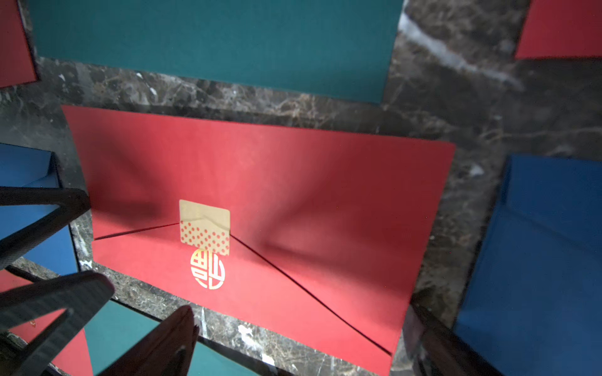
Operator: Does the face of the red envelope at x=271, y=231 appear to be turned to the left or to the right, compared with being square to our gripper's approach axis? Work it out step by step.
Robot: Normal (right, down, forward): x=-0.32, y=0.22, z=-0.92
Fingers: x=0.00, y=-0.43, z=0.91
Result: to the left
